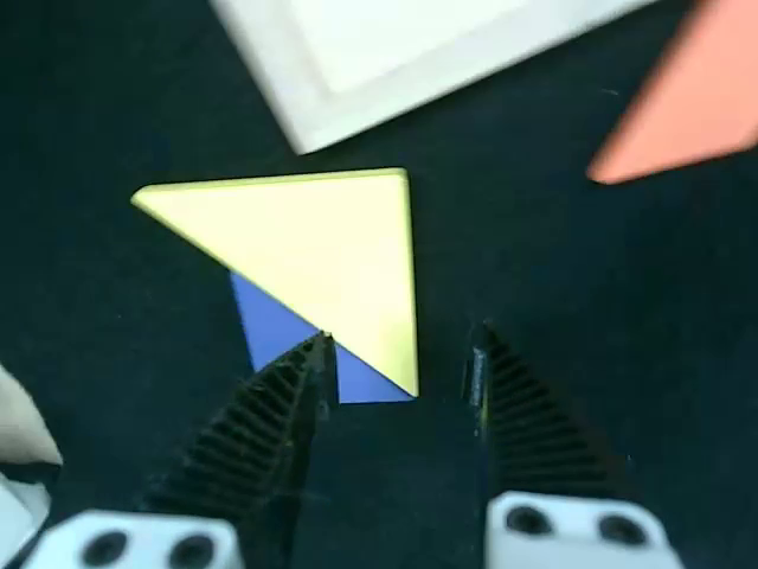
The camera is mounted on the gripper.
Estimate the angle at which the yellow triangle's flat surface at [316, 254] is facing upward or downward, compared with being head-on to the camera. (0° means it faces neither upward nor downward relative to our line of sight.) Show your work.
Normal (right, down, forward): (-0.01, 0.47, -0.88)
Result: 25° downward
